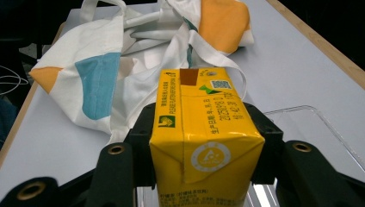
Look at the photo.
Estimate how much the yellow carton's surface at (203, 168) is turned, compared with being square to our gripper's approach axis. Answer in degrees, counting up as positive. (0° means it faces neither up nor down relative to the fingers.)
-11

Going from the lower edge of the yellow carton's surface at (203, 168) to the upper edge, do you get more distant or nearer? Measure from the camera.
nearer

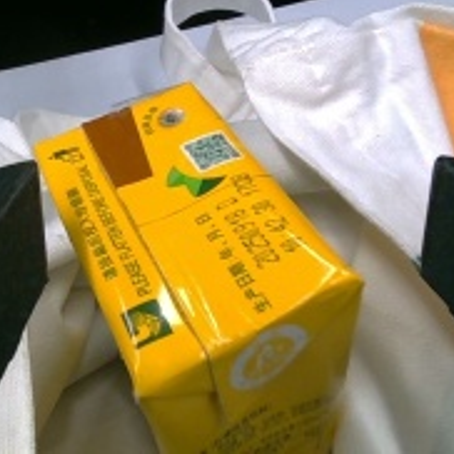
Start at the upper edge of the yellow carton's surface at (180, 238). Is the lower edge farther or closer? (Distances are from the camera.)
closer

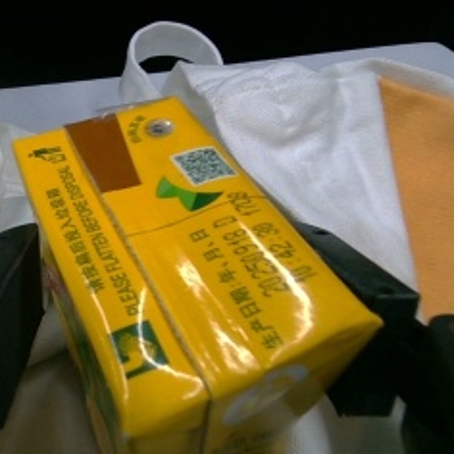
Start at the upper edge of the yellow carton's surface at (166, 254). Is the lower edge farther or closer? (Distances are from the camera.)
closer

